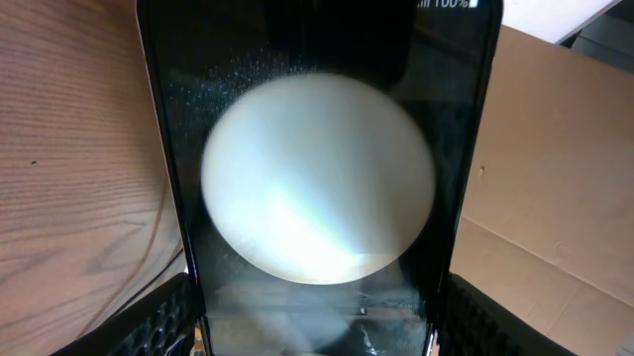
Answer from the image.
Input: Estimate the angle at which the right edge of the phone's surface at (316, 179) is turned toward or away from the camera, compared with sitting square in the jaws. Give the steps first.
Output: Normal (right, down, forward): [-0.03, 0.38, -0.93]
Line between the fingertips: [1.00, 0.01, -0.01]
Result: 1 deg toward.
